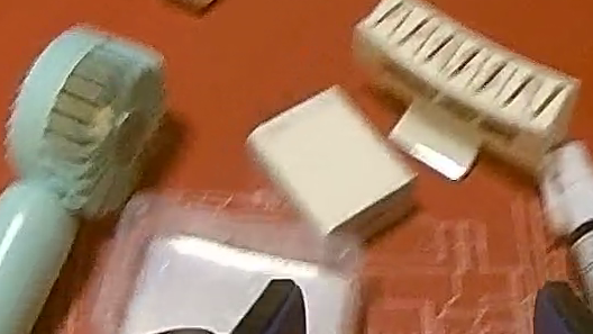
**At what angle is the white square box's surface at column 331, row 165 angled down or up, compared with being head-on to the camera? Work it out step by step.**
Normal (right, down, forward): [-0.01, -0.54, -0.84]
Result: up by 33 degrees

